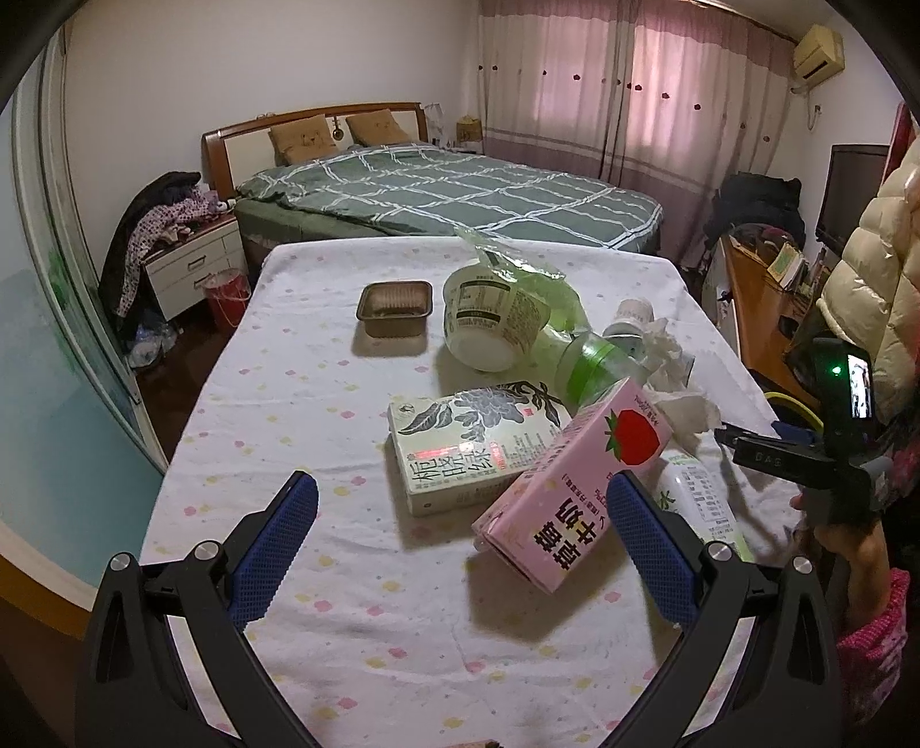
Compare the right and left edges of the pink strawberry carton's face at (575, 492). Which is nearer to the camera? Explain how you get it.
Normal (right, down, forward): (0.16, -0.32, -0.93)
Result: left

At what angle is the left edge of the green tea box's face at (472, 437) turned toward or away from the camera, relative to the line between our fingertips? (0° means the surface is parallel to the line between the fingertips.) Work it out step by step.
Normal (right, down, forward): (0.06, -0.73, -0.68)
Line between the fingertips: (1.00, 0.01, 0.02)
Result: toward by 2°

